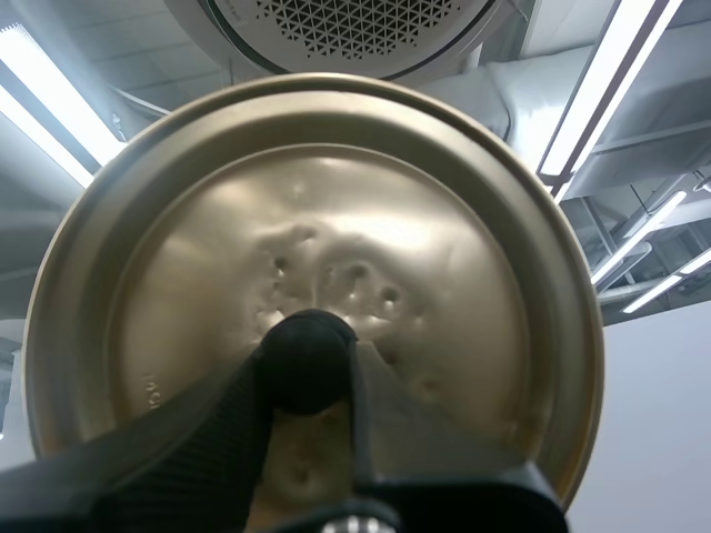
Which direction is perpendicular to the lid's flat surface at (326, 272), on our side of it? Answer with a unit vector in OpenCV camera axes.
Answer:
[-0.01, -0.06, -1.00]
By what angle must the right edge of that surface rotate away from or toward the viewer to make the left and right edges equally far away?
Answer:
turn it away from the viewer by 4 deg
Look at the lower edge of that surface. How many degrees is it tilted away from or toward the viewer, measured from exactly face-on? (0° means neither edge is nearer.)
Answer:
toward by 3 deg
